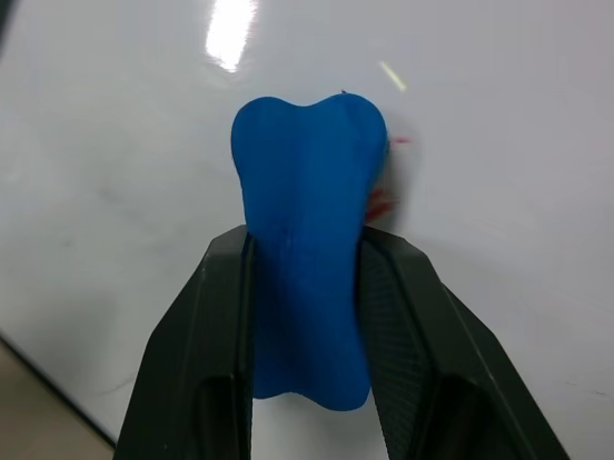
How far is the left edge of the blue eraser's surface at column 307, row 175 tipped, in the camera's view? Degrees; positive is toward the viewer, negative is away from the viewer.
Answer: -4
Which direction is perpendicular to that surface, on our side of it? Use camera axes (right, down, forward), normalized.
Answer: (-0.07, 0.04, -1.00)
